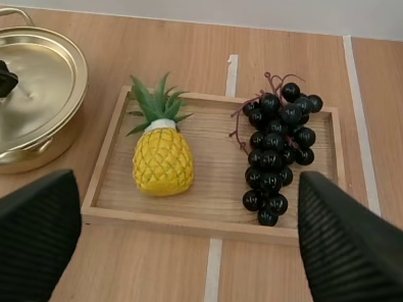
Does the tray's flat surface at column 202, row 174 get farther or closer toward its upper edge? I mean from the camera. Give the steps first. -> Normal (right, down, forward): x=-0.01, y=-0.48, z=-0.87
Result: Farther.
